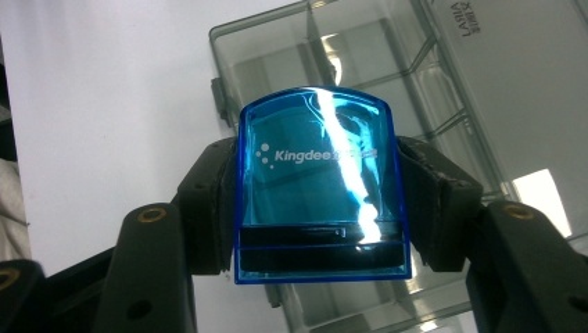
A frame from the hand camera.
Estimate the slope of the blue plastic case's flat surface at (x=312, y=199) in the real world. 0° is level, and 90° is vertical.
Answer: 3°.
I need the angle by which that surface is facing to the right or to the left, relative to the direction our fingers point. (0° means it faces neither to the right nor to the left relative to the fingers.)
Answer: To the left by 2°.
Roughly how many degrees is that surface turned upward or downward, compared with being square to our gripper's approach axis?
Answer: Upward by 29°.
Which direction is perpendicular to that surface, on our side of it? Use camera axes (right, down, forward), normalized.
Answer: [-0.02, -0.20, -0.98]
